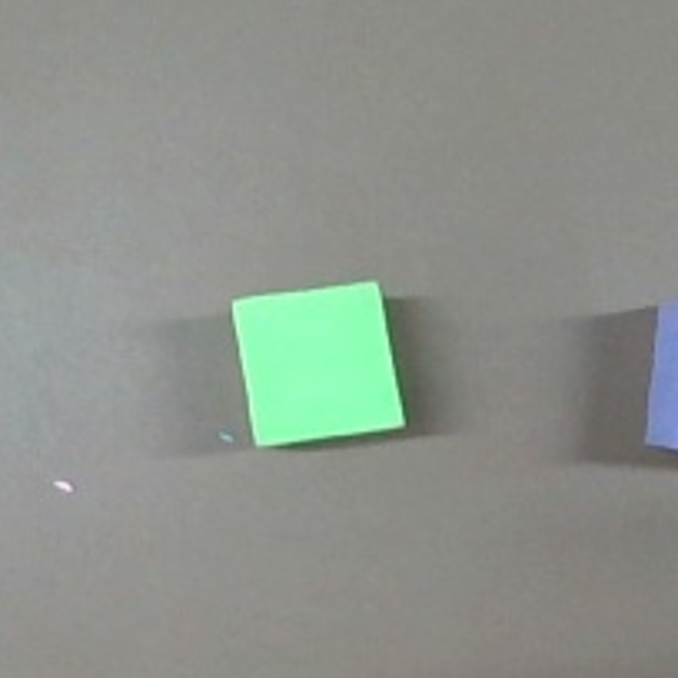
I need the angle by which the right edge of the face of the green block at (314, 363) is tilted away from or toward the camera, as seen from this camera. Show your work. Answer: Normal (right, down, forward): [0.01, -0.08, -1.00]
Result: 0°
